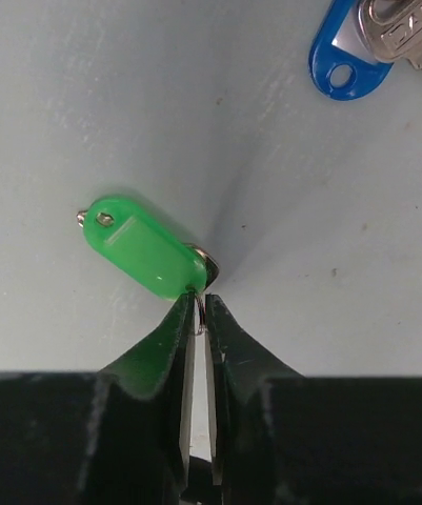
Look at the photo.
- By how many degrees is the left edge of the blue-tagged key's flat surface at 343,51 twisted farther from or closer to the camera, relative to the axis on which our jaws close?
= 3° farther
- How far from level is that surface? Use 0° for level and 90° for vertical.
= 4°
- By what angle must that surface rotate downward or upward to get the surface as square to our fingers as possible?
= turn it 14° down
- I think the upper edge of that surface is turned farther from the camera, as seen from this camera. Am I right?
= no
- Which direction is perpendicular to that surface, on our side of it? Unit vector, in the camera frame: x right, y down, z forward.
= x=-0.03, y=0.59, z=-0.81
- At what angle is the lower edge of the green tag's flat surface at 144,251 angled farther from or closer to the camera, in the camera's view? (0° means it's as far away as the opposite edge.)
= 30° farther
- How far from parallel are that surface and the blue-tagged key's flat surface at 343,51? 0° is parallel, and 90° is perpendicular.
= 7°
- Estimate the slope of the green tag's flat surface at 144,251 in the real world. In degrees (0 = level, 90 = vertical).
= 5°
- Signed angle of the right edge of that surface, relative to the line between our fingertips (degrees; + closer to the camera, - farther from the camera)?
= 0
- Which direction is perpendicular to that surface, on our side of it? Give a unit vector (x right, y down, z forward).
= x=0.02, y=0.50, z=-0.86
